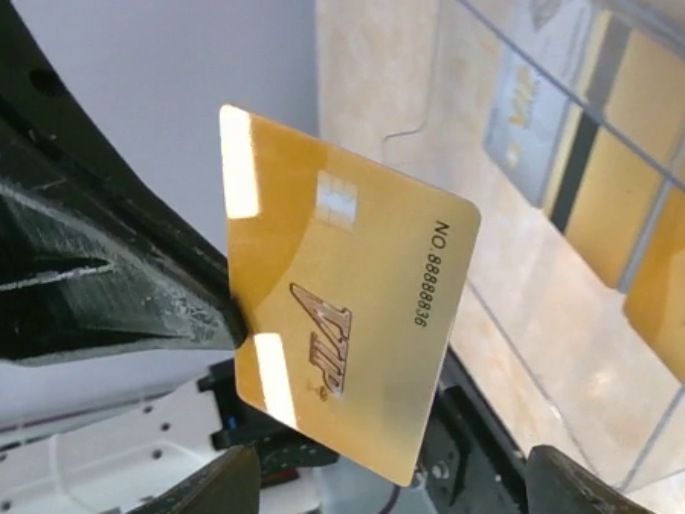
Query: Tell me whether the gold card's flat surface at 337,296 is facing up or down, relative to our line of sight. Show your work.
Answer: Normal (right, down, forward): [-0.53, 0.39, -0.75]
Result: Down
